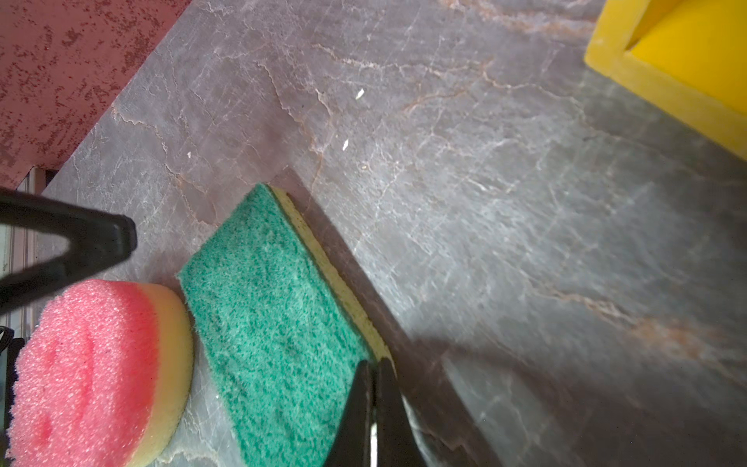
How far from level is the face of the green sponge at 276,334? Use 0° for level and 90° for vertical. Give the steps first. Normal (right, down, forward): [-0.37, -0.17, -0.91]
Up: [-0.37, -0.21, -0.90]
Result: 2 degrees
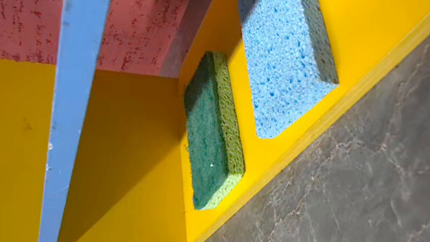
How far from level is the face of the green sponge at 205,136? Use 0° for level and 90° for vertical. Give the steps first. Normal (right, down, forward): [-0.93, -0.06, -0.37]
Up: [-0.93, -0.06, -0.37]
Result: 0 degrees
